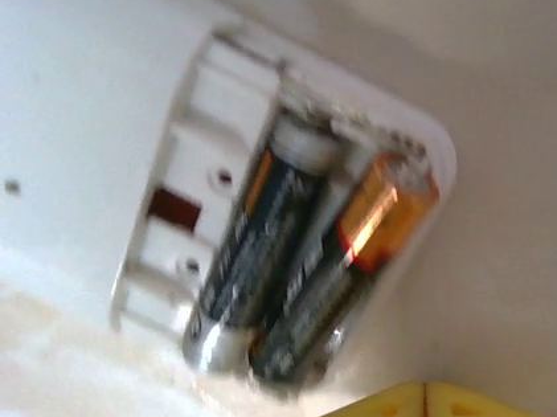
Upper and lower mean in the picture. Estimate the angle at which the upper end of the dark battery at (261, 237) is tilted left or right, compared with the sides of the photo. Right by 24°
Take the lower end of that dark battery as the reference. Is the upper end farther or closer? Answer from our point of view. Closer
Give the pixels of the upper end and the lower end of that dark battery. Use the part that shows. (317, 115) and (201, 369)
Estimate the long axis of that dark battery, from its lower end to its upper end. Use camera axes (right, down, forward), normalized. x=0.36, y=-0.81, z=-0.46
